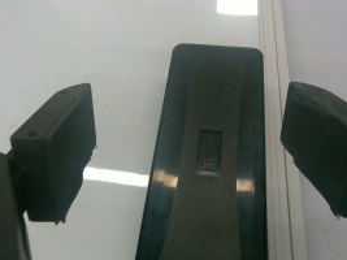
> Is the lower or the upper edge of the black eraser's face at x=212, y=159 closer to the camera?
Lower
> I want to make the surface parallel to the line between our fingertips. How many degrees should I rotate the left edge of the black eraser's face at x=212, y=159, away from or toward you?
Turn it toward me by 5 degrees
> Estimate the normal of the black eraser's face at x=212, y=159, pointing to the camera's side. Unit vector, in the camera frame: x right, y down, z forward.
x=-0.06, y=-0.41, z=-0.91
